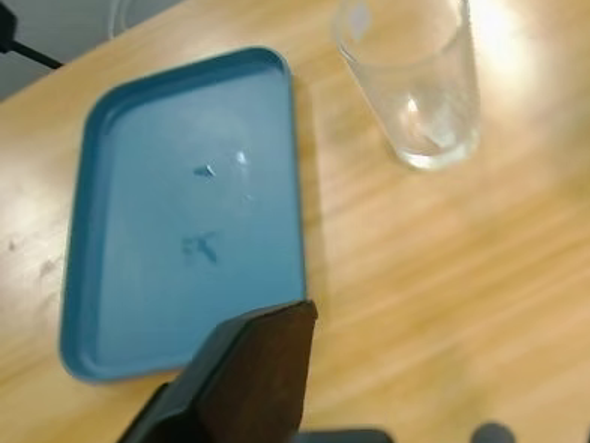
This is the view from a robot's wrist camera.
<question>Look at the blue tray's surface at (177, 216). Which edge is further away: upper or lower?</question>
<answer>Upper.</answer>
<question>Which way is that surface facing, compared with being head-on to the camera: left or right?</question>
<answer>Left.</answer>
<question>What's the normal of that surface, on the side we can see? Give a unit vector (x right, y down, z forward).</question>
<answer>x=-0.47, y=-0.46, z=-0.75</answer>
